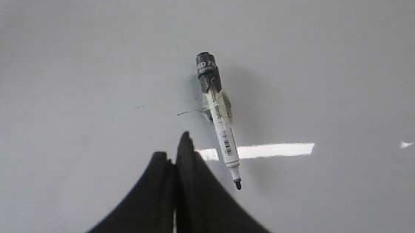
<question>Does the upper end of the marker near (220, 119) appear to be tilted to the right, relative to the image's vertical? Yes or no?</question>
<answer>no</answer>
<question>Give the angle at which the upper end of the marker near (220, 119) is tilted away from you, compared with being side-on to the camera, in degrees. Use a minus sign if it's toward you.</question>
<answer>2</answer>
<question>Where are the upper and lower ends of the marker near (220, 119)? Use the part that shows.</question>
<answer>(202, 52) and (239, 189)</answer>
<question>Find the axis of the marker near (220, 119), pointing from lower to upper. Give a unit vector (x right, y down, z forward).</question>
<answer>x=-0.25, y=-0.97, z=0.06</answer>
